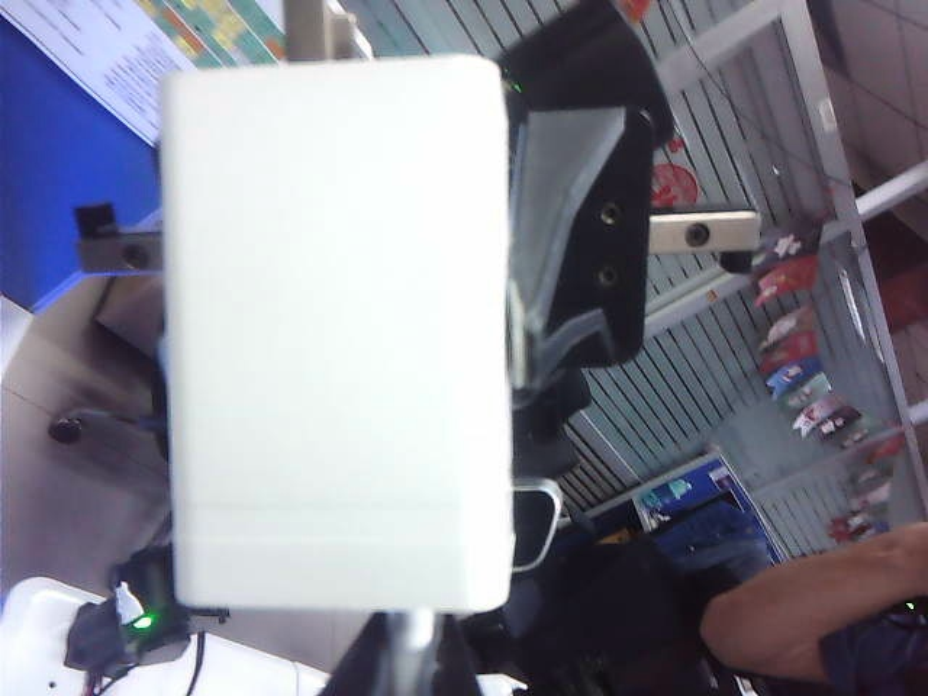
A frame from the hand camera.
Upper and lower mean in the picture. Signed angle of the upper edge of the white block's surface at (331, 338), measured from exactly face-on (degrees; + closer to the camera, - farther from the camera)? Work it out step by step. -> Normal (right, down, forward): (-0.05, 0.10, -0.99)
Result: 5
